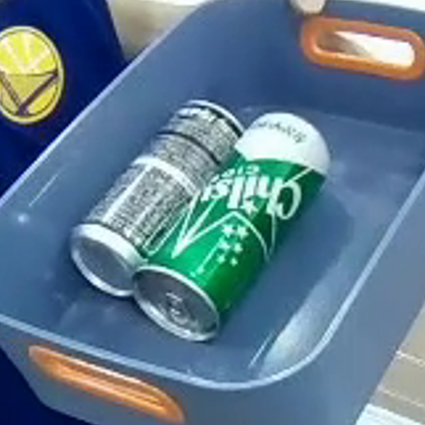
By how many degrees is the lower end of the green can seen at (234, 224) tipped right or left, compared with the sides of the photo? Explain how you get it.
Ends: lower (160, 325); upper (311, 124)
Result: Left by 37°.
